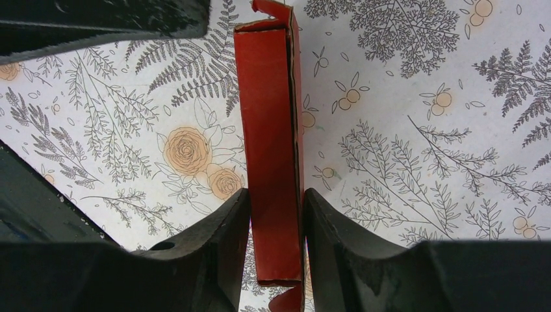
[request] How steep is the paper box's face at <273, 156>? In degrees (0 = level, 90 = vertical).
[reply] 1°.
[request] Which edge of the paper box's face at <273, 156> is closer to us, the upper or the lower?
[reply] The upper edge.
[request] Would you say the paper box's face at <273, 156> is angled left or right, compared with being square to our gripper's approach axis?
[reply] Left.
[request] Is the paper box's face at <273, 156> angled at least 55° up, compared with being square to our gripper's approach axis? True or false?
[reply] False.
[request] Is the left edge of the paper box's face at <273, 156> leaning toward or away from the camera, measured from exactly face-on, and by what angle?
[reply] Away from the camera by 8°.
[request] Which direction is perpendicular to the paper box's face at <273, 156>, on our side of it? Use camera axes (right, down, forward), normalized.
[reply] (-0.14, 0.17, -0.98)
